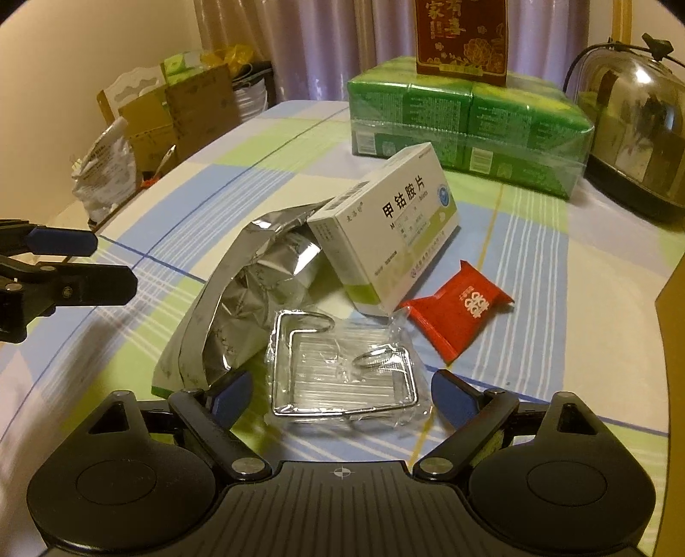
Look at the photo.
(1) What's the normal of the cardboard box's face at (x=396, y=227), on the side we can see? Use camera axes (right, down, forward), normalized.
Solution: x=0.64, y=0.01, z=-0.77
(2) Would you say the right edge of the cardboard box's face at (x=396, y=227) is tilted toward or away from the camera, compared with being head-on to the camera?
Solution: away from the camera
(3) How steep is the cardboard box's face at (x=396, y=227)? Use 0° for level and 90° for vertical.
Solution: 60 deg
